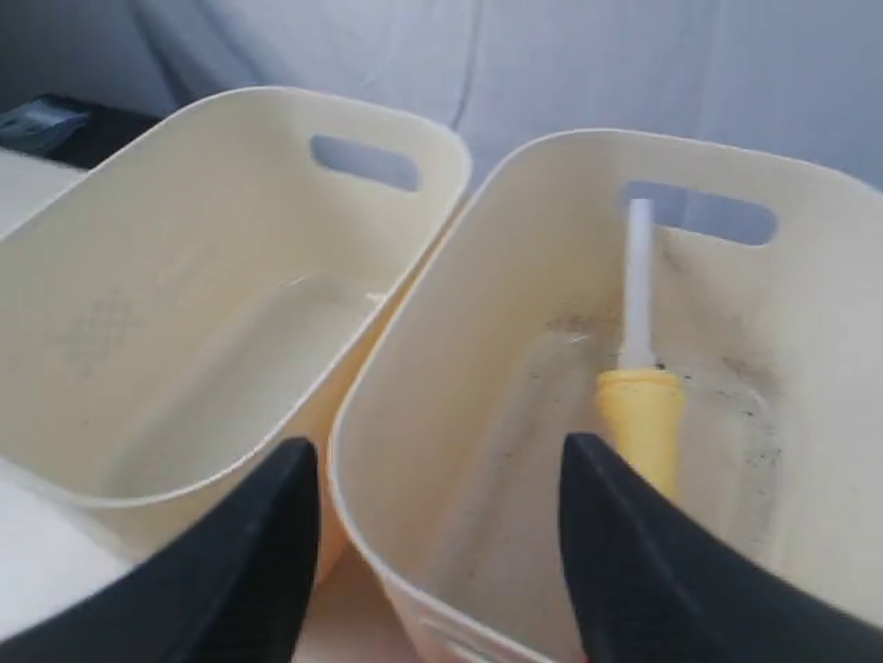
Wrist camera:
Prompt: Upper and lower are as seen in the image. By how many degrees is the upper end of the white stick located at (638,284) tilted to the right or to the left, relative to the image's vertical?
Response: To the right by 2 deg.

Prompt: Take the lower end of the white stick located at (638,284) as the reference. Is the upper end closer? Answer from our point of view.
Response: Nope.

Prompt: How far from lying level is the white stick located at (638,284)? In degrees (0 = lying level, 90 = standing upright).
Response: 20 deg.

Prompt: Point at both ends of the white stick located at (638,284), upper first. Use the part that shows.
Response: (641,199) and (635,368)

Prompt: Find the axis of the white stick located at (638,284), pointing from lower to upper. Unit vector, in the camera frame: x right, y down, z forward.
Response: [0.15, -0.92, 0.36]

